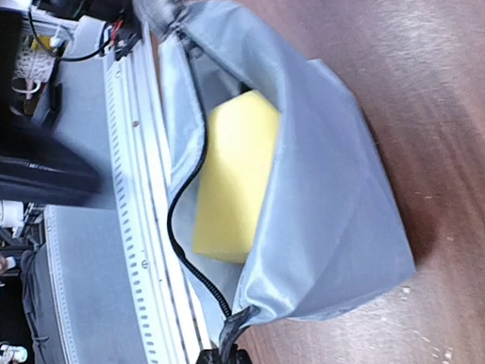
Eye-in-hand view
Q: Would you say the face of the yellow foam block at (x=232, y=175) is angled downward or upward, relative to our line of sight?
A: up
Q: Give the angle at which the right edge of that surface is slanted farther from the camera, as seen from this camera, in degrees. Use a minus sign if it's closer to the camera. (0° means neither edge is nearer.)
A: -35
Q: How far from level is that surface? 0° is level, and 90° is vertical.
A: 15 deg
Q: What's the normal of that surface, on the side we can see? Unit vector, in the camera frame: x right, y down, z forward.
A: x=-0.53, y=-0.26, z=-0.81
